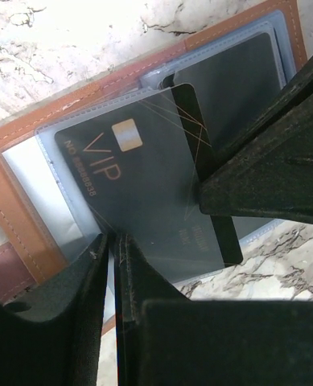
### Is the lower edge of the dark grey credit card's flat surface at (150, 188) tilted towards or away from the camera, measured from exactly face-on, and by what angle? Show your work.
Normal (right, down, forward): (0.12, 0.36, -0.93)
Result: 20° away.

